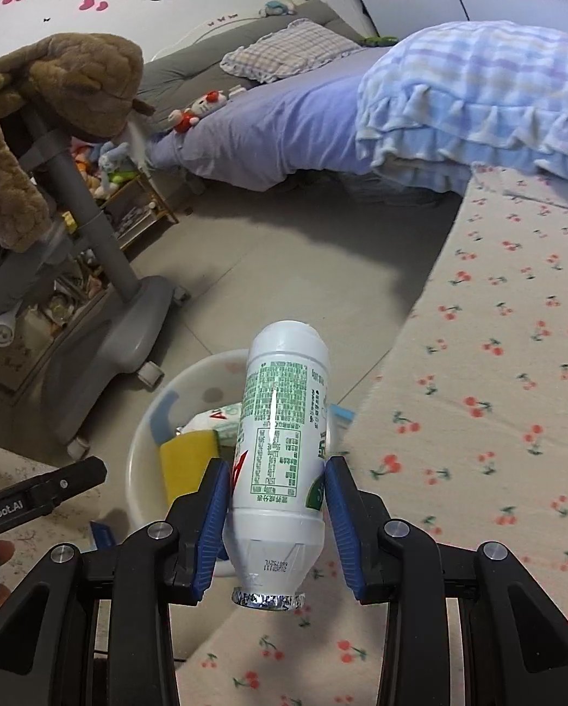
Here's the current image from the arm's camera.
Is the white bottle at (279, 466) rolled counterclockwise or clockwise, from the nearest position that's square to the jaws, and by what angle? CW by 6°
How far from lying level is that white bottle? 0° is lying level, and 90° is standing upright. 2°
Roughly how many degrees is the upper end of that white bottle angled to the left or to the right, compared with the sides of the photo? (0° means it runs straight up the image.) right by 5°
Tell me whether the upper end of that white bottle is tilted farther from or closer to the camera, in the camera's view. farther
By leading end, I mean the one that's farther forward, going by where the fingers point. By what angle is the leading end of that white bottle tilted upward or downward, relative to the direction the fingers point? up by 46°
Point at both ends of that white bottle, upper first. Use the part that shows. (290, 320) and (266, 609)
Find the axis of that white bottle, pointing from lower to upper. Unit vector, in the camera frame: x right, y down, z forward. [0.07, -0.82, 0.56]
